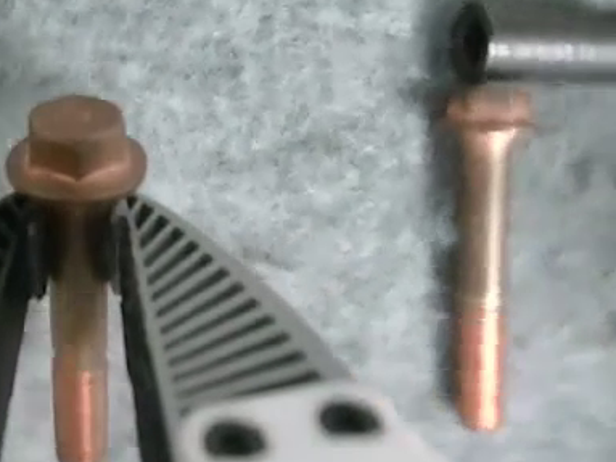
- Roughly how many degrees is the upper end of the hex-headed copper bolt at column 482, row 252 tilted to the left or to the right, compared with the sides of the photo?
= to the right by 1°
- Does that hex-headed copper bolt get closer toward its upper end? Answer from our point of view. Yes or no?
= yes
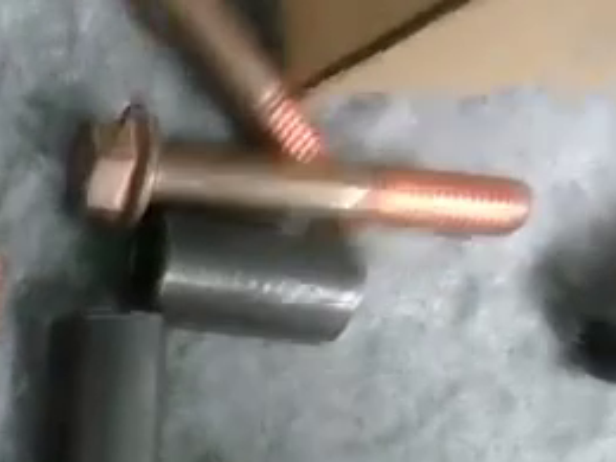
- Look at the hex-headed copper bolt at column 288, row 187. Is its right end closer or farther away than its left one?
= farther away
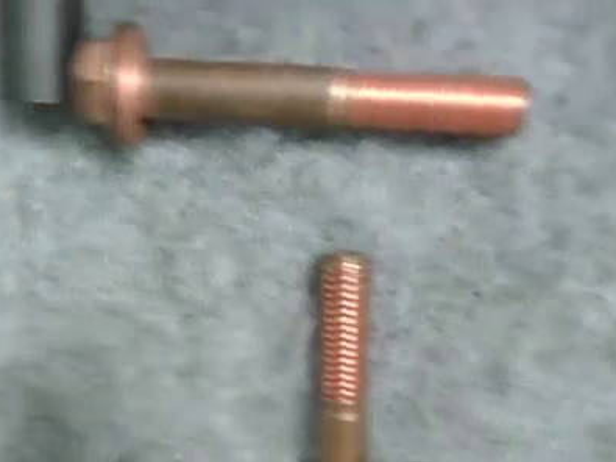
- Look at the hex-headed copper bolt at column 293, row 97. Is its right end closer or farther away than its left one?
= closer
